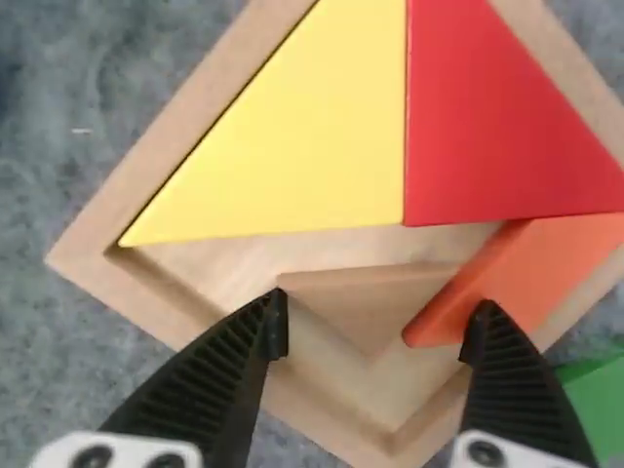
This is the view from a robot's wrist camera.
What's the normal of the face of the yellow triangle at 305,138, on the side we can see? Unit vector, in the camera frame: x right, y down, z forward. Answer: x=0.12, y=0.25, z=-0.96
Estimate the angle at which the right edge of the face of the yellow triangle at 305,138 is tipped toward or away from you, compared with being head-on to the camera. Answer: Away by 6 degrees
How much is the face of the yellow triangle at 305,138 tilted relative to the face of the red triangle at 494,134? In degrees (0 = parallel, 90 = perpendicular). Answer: 1 degree
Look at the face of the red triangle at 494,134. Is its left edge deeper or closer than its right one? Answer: Closer
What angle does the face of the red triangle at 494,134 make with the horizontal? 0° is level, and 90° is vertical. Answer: 1 degree
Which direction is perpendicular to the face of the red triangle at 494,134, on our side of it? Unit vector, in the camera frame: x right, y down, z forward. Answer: x=0.12, y=0.25, z=-0.96
